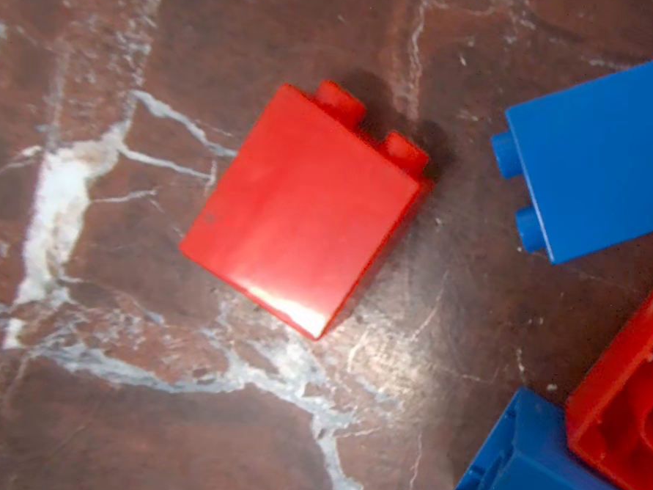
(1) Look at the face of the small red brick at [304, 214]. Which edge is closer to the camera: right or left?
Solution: right
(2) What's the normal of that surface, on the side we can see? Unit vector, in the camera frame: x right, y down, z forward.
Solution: [-0.38, 0.13, -0.92]
